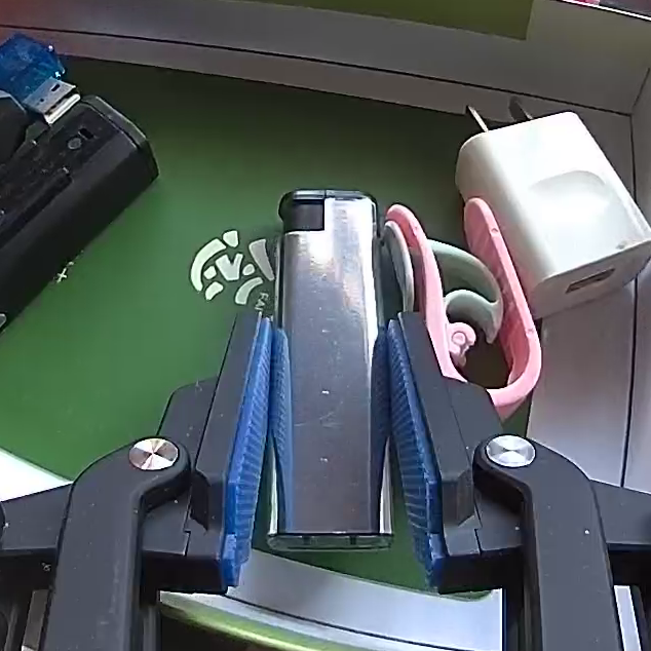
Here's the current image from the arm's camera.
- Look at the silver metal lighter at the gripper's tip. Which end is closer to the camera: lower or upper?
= Lower.
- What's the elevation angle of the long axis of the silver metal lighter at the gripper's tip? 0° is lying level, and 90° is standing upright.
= 0°.
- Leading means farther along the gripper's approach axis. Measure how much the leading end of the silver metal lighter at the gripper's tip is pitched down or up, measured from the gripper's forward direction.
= Up by 37°.
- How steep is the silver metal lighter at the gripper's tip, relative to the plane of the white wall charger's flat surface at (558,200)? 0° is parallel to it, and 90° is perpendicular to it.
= 0°.
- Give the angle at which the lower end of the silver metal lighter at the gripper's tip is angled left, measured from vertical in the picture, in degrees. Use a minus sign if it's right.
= -2
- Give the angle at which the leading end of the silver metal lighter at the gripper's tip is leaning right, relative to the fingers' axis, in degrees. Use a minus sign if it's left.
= -2
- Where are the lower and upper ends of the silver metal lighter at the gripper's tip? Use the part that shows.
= (337,550) and (324,189)
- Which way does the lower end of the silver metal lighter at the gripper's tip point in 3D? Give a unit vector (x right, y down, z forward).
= [0.03, 0.91, -0.42]
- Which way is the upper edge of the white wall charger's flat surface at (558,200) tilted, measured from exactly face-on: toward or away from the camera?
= Away.
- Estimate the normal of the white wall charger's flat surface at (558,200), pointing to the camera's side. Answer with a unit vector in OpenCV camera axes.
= [-0.06, -0.41, -0.91]
